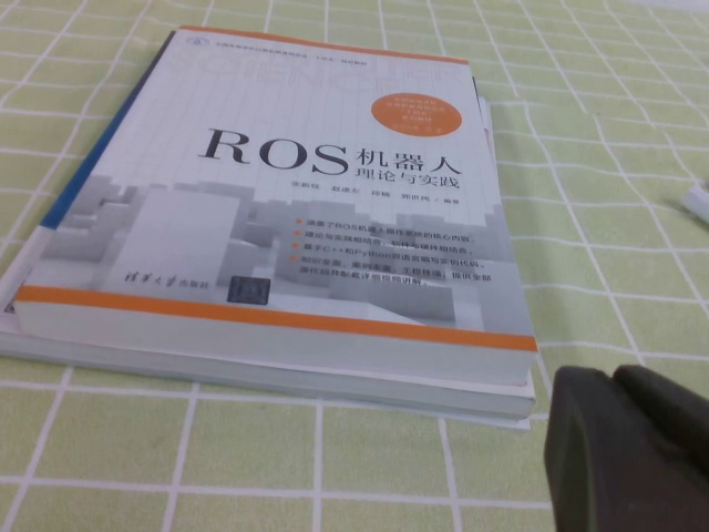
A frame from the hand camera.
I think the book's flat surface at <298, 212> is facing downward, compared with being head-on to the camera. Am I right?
no
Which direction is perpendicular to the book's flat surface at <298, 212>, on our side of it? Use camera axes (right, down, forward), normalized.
x=0.05, y=-0.76, z=-0.65
